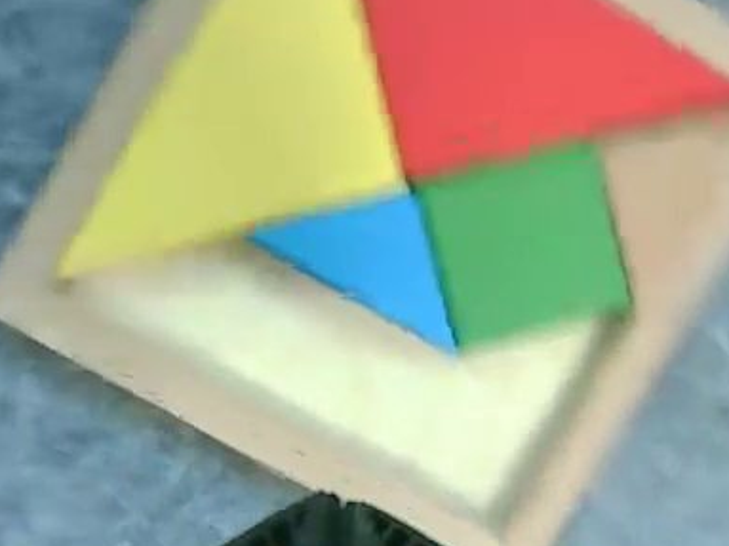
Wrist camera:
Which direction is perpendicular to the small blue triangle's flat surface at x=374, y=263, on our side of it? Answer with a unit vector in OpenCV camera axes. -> (-0.01, -0.05, -1.00)
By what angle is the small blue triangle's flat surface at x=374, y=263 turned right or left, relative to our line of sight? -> 0 degrees
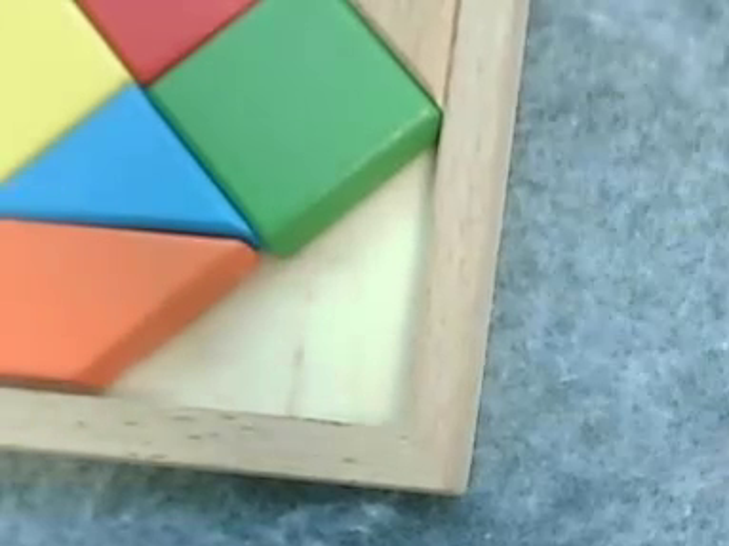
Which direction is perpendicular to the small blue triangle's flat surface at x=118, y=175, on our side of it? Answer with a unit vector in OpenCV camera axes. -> (-0.33, -0.33, -0.88)
